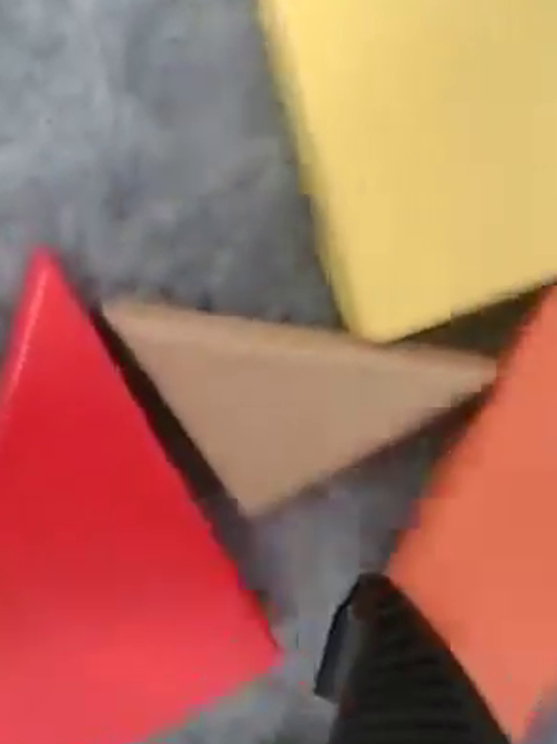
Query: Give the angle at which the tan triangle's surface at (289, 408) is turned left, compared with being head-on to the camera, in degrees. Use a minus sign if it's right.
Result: -11
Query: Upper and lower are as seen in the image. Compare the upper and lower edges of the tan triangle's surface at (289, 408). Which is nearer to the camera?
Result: the upper edge
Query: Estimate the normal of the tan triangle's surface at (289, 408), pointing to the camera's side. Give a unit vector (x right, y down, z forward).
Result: [0.15, 0.50, -0.85]
